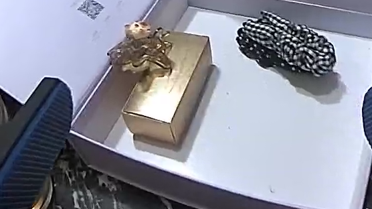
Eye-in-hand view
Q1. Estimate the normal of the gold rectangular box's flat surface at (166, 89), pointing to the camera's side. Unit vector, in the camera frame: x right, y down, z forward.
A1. [-0.10, -0.57, -0.82]

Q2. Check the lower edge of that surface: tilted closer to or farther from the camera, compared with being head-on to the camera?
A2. closer

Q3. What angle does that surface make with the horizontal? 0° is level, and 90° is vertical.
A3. 2 degrees

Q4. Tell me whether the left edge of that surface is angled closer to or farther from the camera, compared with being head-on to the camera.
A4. farther

